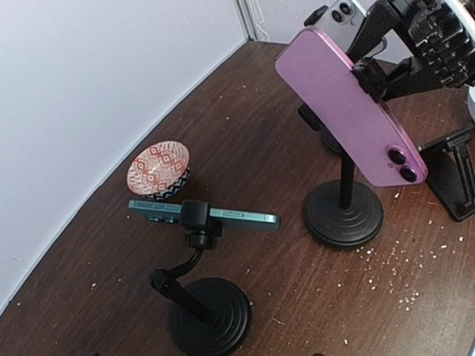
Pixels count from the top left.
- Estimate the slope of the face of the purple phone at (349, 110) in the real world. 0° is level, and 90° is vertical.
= 90 deg.
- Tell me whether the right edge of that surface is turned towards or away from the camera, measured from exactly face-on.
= Towards the camera.
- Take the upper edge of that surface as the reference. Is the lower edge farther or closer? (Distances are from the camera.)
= Farther.
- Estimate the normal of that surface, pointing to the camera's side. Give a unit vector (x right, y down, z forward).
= [-0.66, 0.67, -0.32]
